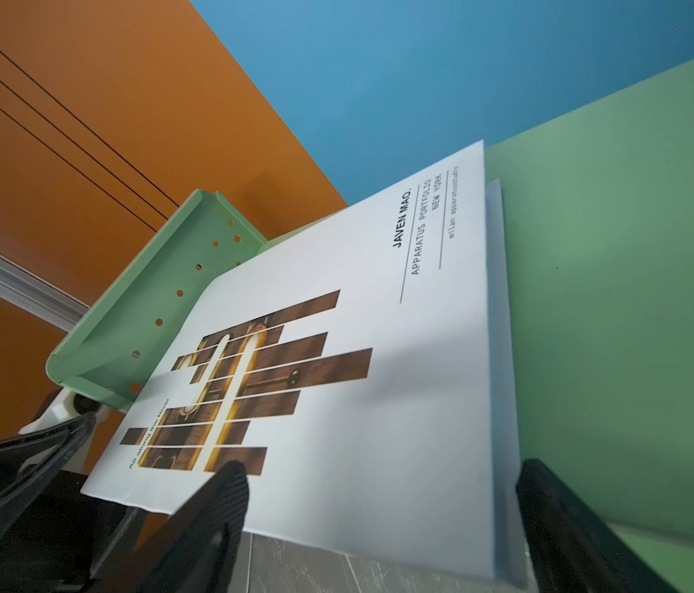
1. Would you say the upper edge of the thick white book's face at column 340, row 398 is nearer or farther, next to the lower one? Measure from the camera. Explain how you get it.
Normal (right, down, forward): x=-0.62, y=-0.56, z=-0.54
Result: Farther
